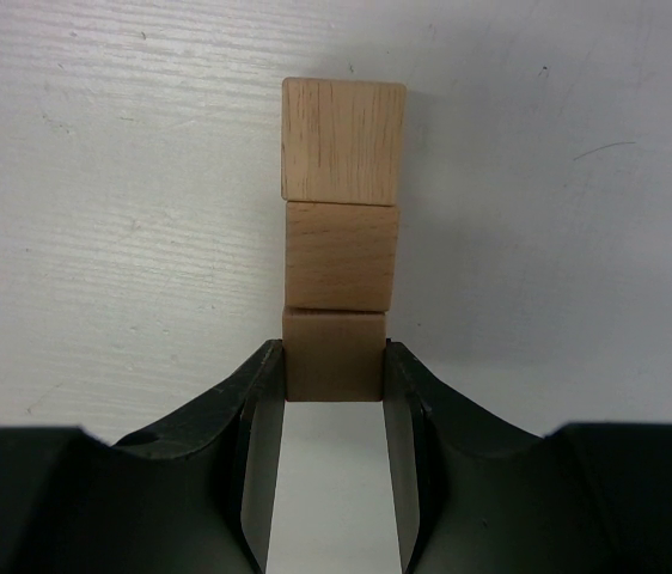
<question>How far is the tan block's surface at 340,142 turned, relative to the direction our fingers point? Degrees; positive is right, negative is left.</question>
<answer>1</answer>
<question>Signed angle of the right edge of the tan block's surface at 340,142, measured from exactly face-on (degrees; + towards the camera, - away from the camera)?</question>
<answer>-1</answer>
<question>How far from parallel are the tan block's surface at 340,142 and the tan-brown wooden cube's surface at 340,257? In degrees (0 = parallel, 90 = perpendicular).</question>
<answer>3°</answer>
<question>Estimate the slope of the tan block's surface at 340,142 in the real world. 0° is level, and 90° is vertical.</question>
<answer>3°</answer>
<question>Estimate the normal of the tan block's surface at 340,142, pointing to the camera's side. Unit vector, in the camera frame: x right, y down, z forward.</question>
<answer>[0.01, 0.33, -0.95]</answer>
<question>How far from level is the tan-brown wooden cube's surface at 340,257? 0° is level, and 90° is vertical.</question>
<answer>1°</answer>
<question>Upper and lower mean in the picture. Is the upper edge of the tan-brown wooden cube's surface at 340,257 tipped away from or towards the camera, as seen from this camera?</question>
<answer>towards</answer>
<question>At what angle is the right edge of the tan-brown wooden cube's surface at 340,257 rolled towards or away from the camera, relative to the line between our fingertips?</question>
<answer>2° away</answer>
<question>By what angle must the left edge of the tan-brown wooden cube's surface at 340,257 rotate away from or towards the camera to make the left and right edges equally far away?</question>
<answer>turn it 2° away from the camera</answer>
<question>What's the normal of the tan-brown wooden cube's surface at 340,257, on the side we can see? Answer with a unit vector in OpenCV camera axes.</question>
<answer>[0.02, 0.37, -0.93]</answer>
